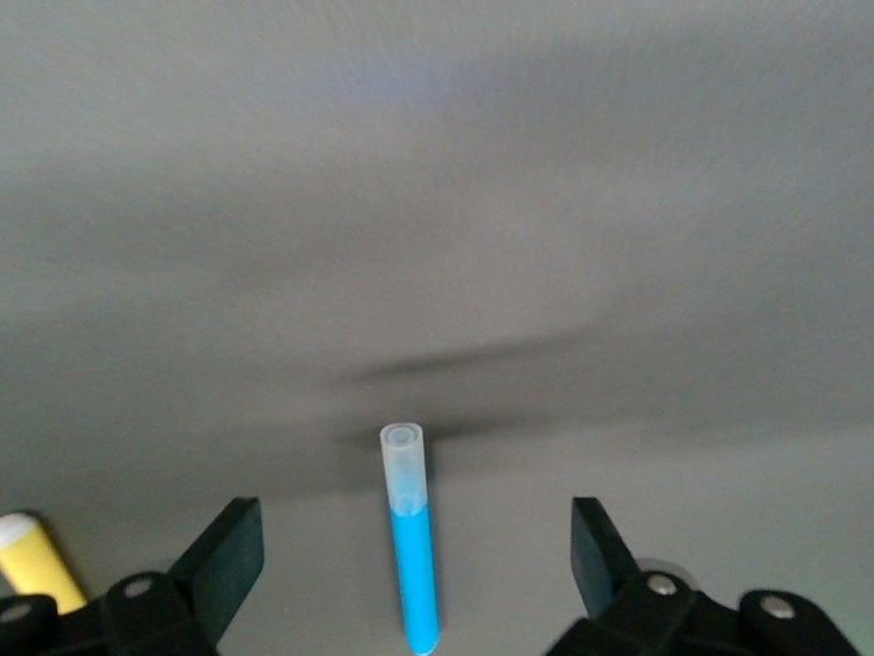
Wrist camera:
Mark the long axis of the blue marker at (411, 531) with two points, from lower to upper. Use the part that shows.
(425, 655) and (399, 423)

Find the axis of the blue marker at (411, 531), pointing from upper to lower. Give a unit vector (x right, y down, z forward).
[0.05, 0.88, 0.48]

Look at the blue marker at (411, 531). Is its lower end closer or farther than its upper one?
farther

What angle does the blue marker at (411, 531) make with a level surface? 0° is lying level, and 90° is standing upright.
0°

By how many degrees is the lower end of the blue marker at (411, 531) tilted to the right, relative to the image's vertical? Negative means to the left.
6

